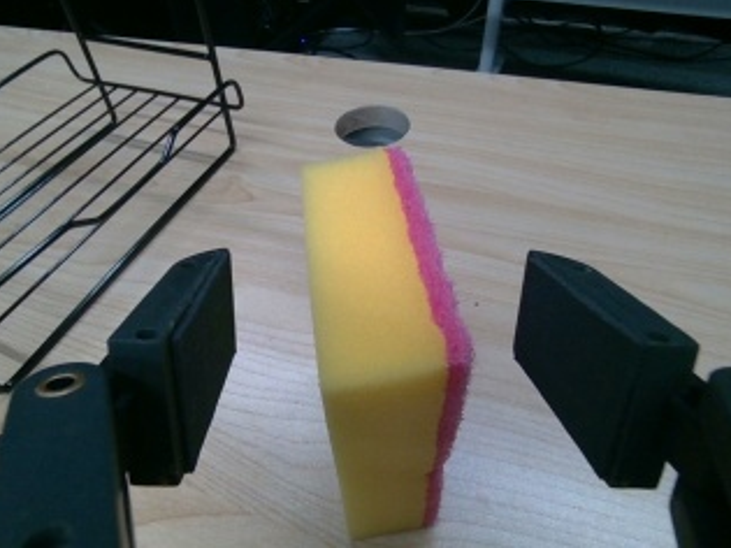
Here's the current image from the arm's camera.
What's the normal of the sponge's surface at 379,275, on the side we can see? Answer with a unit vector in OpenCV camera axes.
x=-0.09, y=-0.64, z=-0.76
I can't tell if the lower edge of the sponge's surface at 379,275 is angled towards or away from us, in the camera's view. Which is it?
Towards
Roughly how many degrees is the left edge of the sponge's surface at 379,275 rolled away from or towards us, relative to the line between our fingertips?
8 deg away
